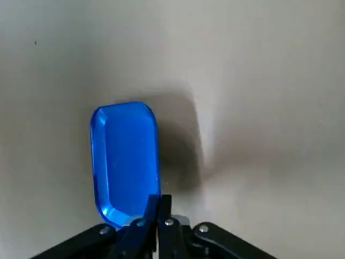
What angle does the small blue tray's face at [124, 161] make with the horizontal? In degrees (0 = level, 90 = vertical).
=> 12 degrees
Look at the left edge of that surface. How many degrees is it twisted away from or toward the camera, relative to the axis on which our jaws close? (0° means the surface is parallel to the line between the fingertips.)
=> Away by 15 degrees
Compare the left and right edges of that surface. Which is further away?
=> Left
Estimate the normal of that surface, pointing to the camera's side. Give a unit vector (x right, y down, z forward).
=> (-0.27, 0.06, -0.96)
